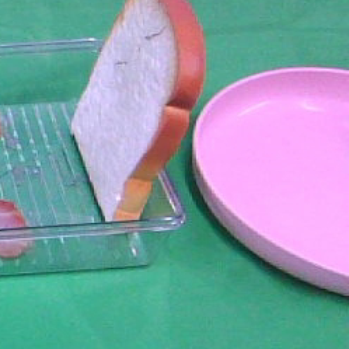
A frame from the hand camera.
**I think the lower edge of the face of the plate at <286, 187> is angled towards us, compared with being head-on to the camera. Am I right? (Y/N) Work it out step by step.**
Normal (right, down, forward): (0.28, -0.68, -0.68)
Result: Y

